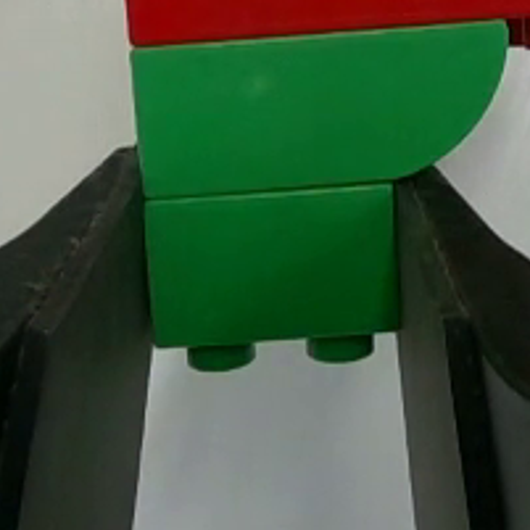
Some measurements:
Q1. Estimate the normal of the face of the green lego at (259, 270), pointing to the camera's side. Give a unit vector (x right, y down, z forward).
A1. x=-0.02, y=0.26, z=-0.97

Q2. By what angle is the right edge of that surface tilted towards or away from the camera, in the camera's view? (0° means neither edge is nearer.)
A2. Towards the camera by 2°.

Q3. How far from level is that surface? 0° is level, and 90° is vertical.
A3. 10°.

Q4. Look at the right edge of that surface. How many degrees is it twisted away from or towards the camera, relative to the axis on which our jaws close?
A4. Away from the camera by 2°.

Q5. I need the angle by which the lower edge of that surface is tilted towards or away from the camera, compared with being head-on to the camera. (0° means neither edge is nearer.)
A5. Away from the camera by 15°.

